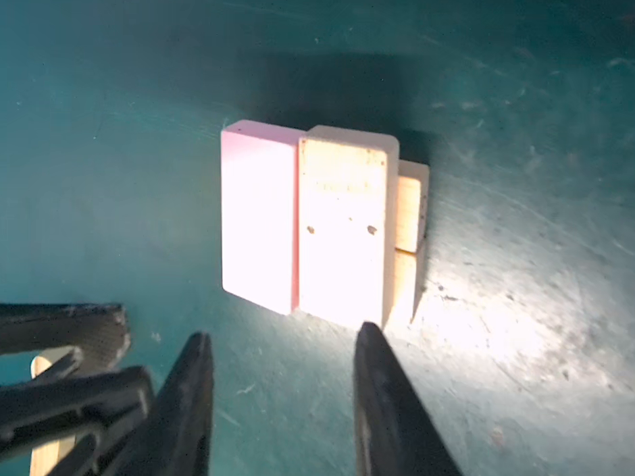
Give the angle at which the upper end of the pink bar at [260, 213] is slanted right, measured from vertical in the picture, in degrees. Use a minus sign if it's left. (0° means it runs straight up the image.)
2
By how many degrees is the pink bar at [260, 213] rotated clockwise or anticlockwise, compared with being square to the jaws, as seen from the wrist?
clockwise by 2°
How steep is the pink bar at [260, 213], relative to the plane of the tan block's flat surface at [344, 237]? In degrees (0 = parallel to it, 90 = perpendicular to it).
0°
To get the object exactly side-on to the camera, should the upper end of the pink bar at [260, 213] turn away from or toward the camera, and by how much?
turn it away from the camera by 28°
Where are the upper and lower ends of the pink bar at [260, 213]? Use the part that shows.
[262, 120] and [257, 315]
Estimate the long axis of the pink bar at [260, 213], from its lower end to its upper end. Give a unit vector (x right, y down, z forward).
[0.07, -0.87, -0.49]
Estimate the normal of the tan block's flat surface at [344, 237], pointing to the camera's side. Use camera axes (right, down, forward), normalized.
[-0.42, 0.43, -0.80]
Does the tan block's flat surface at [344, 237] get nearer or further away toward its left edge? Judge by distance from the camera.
further away
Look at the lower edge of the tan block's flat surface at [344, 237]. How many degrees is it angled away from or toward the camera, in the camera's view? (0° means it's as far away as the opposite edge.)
away from the camera by 27°
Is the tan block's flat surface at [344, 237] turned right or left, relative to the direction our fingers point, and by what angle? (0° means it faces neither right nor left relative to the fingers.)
left by 32°
